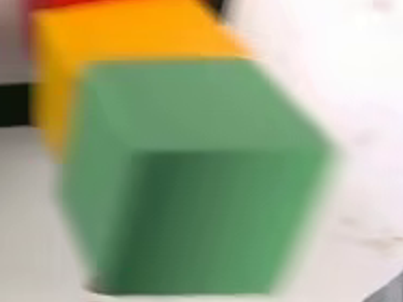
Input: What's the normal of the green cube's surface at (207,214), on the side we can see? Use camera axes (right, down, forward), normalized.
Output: [0.35, 0.51, -0.79]
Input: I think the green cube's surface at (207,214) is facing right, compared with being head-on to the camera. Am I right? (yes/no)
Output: yes
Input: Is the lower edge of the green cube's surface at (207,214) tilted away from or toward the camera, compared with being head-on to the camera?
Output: away
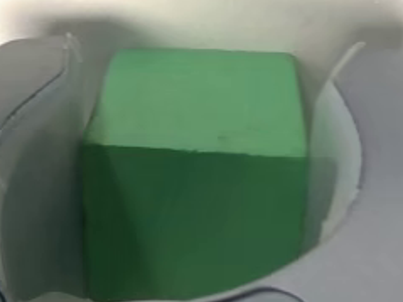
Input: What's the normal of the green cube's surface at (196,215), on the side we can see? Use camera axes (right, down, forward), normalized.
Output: [-0.04, 0.45, -0.89]
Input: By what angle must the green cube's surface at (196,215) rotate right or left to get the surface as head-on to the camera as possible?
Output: turn it 4° right
